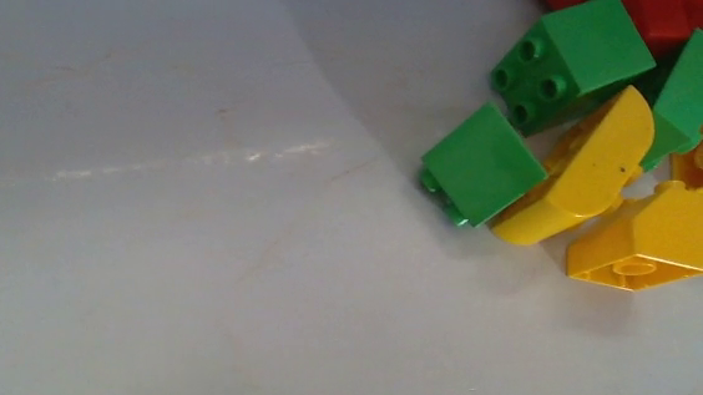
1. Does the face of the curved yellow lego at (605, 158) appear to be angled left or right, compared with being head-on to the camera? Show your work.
Normal (right, down, forward): [0.30, -0.39, -0.87]
Result: right
